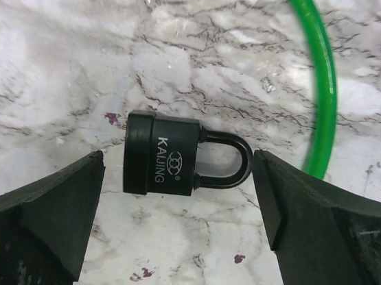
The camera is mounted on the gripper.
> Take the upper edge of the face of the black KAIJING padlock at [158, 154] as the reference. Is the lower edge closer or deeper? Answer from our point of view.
Deeper
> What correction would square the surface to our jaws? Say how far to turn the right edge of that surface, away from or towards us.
Turn it away from us by 1°
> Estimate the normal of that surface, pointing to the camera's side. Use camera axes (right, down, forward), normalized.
x=-0.02, y=0.15, z=-0.99
